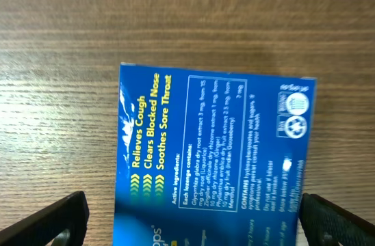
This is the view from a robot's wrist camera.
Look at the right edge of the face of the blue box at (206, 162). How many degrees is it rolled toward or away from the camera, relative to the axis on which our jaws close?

1° away from the camera.

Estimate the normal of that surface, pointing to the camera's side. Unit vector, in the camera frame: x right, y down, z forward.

(-0.04, -0.01, -1.00)

